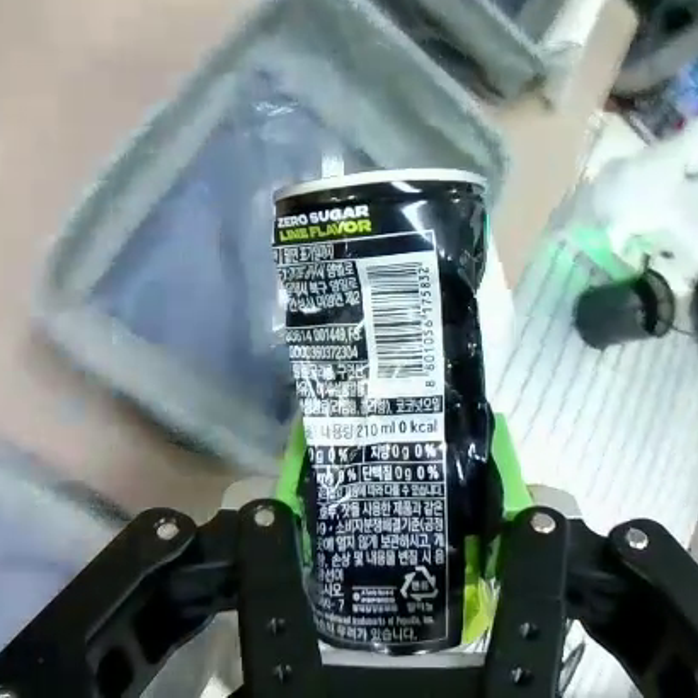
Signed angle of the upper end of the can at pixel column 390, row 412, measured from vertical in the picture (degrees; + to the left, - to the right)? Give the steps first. Ends: upper column 371, row 172; lower column 407, row 653
Result: 4
